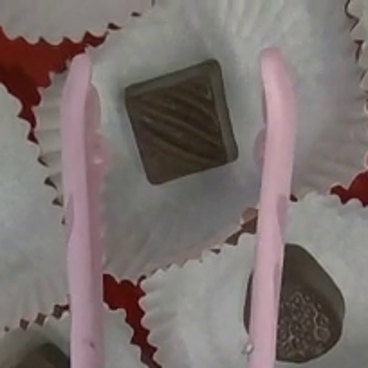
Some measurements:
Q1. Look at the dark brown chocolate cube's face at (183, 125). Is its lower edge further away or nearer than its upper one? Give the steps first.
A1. Normal (right, down, forward): (0.08, 0.26, -0.96)
Result: further away

